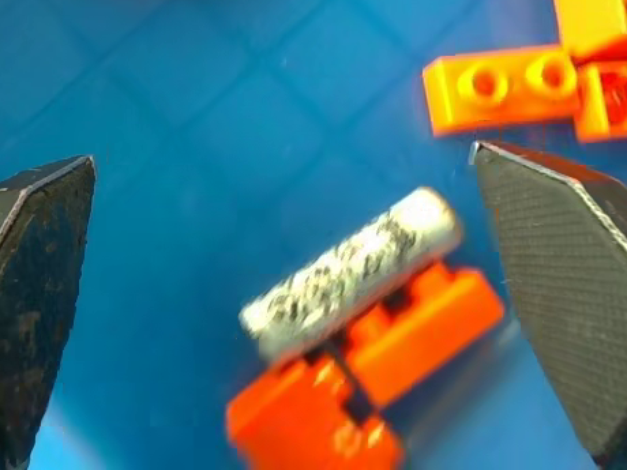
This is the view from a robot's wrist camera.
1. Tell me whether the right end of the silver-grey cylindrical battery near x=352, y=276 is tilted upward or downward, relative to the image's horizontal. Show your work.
Ends: right x=450, y=206; left x=255, y=345
Result: Upward.
